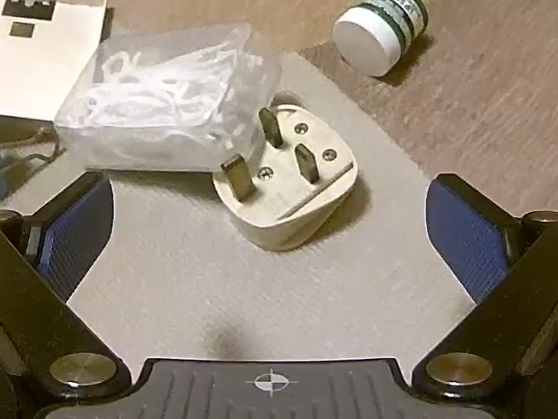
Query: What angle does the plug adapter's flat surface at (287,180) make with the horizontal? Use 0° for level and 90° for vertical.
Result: 2°
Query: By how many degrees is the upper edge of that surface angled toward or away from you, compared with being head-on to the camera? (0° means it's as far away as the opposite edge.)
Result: 29° away from me
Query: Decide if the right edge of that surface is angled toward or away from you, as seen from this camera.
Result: toward me
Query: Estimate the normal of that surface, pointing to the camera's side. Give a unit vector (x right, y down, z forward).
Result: x=-0.15, y=-0.44, z=-0.89
